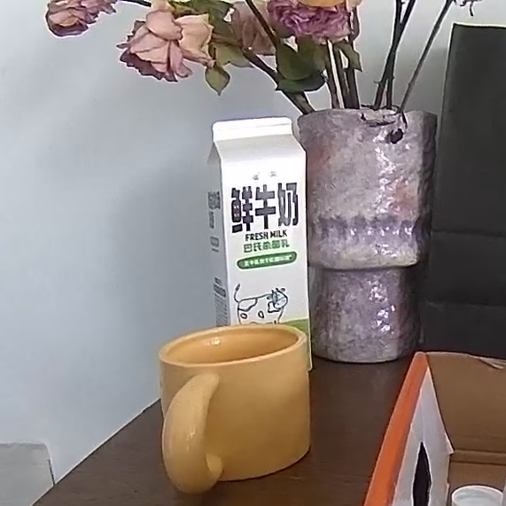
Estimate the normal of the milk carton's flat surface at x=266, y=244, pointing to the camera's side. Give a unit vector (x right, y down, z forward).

x=0.25, y=0.08, z=-0.97

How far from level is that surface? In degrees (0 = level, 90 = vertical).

89 degrees

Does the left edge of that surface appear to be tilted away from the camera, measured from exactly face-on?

no

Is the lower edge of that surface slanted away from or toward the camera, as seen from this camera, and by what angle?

away from the camera by 4 degrees

